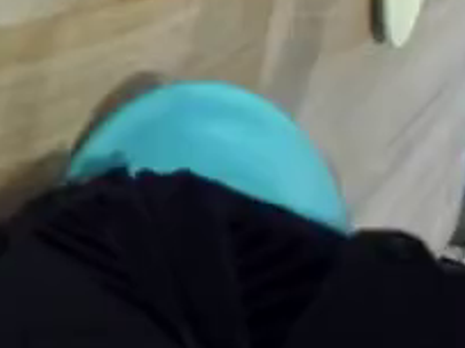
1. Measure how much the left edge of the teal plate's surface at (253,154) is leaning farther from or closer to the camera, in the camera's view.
closer by 47 deg
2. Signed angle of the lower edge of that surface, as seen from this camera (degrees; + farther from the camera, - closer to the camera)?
-1
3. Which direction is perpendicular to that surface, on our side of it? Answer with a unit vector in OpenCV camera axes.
(0.71, 0.00, -0.70)
